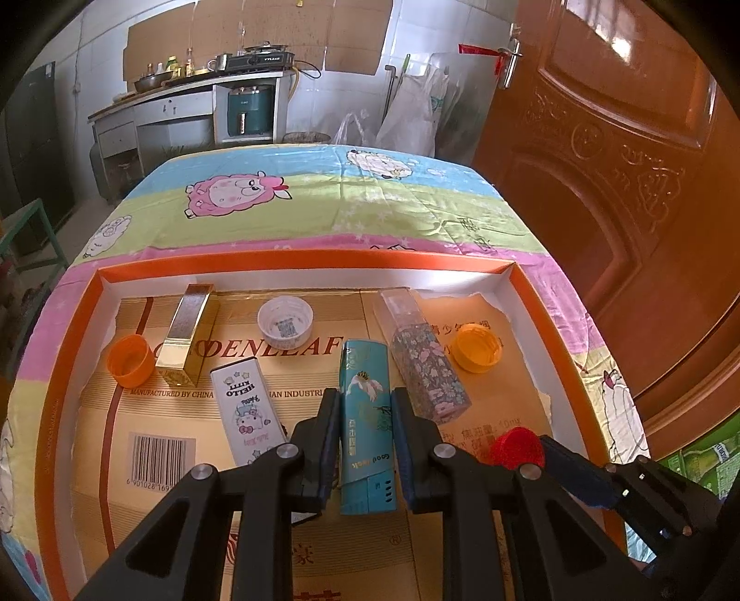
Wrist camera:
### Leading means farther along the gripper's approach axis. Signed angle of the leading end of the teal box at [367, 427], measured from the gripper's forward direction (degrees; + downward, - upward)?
-40

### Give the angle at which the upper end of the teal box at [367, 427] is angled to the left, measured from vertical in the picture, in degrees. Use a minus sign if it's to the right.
1

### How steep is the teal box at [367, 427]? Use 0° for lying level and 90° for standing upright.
4°

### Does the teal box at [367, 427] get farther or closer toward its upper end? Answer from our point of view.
Farther

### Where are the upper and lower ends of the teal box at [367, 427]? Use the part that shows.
[366, 339] and [369, 515]

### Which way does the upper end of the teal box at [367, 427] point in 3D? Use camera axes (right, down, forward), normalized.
x=-0.02, y=-0.77, z=0.64

